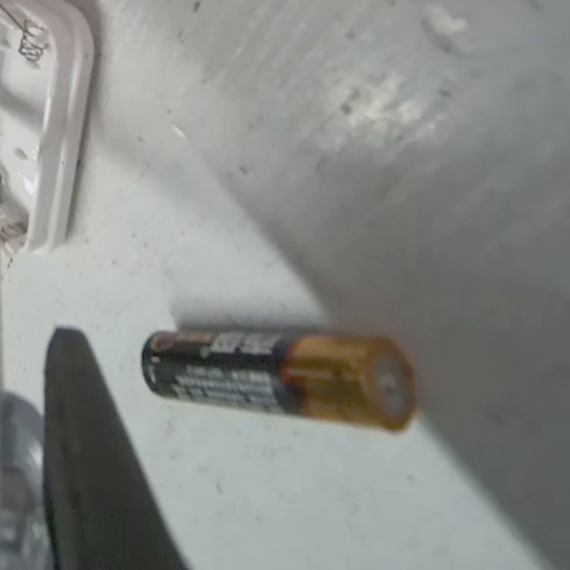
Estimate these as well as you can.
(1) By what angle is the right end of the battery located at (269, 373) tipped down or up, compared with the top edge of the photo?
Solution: down by 8 degrees
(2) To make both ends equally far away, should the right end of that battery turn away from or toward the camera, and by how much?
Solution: turn it away from the camera by 39 degrees
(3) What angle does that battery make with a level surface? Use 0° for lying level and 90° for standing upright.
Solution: 1 degree
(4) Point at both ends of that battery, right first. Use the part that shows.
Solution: (415, 393) and (141, 356)
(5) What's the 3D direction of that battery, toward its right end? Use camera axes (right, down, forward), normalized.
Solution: (0.80, -0.05, -0.59)
